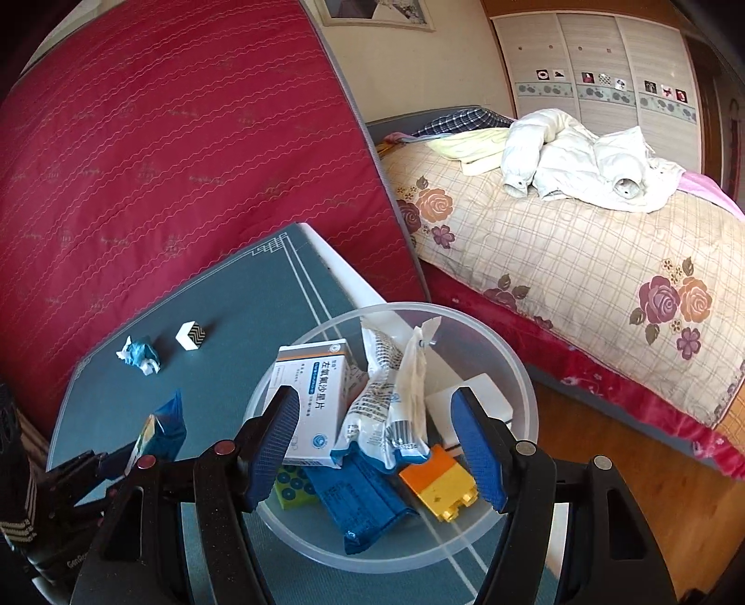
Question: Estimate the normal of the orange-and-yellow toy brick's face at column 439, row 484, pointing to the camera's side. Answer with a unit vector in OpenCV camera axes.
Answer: x=-0.27, y=-0.75, z=-0.60

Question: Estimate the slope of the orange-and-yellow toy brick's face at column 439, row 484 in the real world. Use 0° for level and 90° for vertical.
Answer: 2°.

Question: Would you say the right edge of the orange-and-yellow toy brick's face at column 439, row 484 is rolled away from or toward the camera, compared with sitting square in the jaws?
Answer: Toward.

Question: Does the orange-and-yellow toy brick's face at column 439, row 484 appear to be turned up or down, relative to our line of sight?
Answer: Up.

